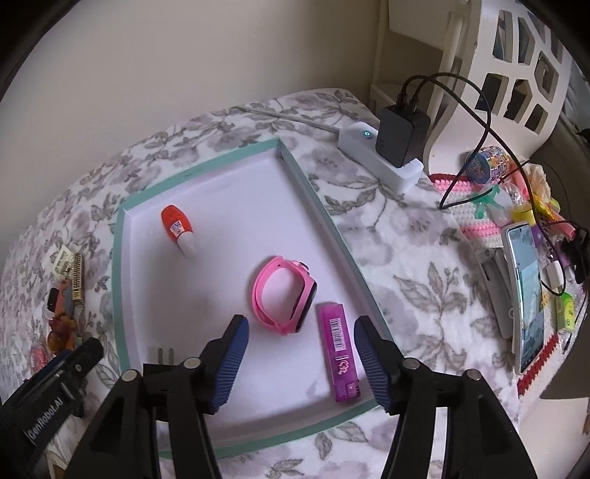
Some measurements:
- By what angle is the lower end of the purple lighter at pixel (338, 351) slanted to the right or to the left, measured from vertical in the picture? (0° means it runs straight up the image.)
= to the right by 11°
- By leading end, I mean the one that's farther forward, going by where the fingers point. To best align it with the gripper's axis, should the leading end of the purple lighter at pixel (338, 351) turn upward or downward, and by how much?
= turn it downward by 49°
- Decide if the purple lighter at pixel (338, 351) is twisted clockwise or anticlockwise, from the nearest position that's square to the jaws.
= anticlockwise
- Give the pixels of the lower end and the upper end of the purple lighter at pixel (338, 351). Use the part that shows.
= (347, 401) and (328, 301)
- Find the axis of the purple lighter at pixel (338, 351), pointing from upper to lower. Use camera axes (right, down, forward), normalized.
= (0.15, 0.85, -0.51)
